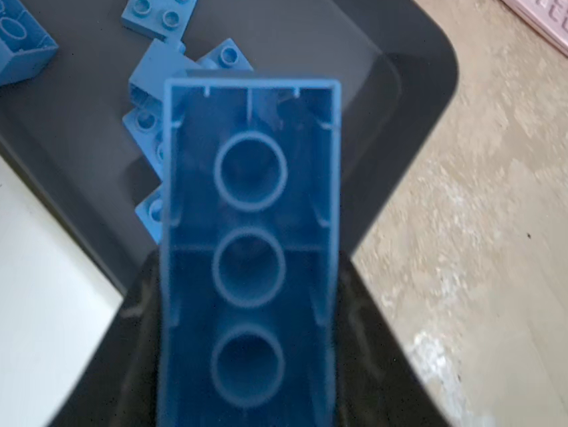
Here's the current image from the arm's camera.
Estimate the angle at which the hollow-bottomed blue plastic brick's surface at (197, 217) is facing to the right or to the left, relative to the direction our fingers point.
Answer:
0°
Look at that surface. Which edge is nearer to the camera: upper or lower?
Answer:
The upper edge
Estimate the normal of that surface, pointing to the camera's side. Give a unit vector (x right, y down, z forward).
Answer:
(0.10, 0.28, -0.96)
